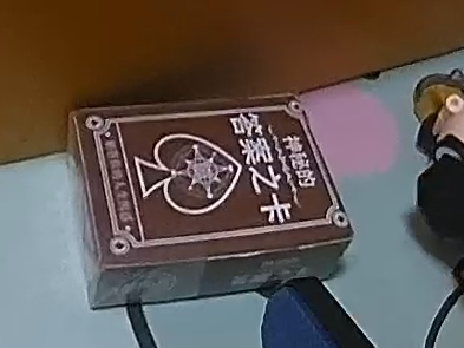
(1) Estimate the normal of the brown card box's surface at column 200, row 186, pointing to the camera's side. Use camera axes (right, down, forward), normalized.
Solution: [0.25, -0.56, -0.79]
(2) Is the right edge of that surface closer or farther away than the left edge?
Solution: farther away
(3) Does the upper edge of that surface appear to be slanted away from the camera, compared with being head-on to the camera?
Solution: yes
